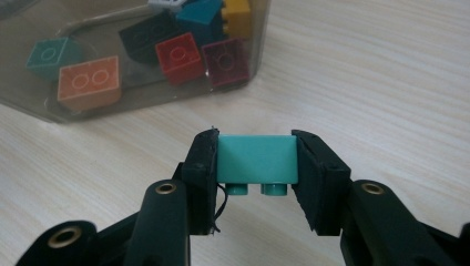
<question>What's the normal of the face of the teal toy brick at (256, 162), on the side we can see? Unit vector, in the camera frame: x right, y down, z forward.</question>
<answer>(0.00, -0.21, -0.98)</answer>
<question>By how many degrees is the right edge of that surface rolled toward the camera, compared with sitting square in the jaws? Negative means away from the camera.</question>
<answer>0</answer>
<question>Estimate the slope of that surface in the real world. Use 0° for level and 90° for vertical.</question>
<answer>12°.</answer>
